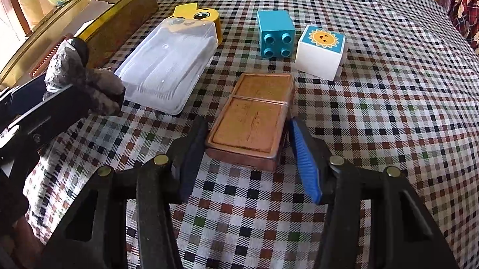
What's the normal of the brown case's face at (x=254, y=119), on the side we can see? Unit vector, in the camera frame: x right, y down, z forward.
[-0.12, -0.58, -0.80]
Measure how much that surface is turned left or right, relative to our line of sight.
5 degrees left
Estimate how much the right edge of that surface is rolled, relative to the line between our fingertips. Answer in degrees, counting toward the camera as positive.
5
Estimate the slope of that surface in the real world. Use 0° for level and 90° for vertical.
9 degrees
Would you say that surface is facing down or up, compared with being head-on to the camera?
up
